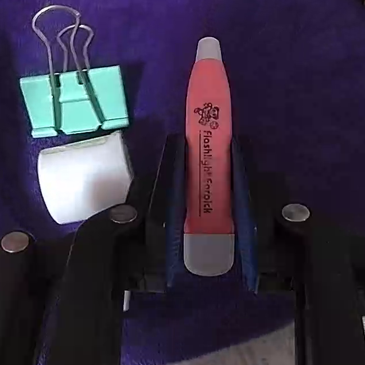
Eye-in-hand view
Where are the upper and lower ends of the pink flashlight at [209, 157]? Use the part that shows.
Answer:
[208, 37] and [209, 276]
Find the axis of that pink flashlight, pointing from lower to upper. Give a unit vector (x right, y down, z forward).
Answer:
(0.01, -1.00, 0.09)
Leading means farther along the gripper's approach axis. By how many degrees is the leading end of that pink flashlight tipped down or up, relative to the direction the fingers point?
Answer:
49 deg up
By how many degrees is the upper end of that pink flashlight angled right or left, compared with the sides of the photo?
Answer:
0 deg
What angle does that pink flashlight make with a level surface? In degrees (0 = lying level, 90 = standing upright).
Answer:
1 deg
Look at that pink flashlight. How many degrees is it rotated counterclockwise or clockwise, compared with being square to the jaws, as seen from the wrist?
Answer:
0 deg
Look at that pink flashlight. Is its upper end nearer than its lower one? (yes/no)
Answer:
no
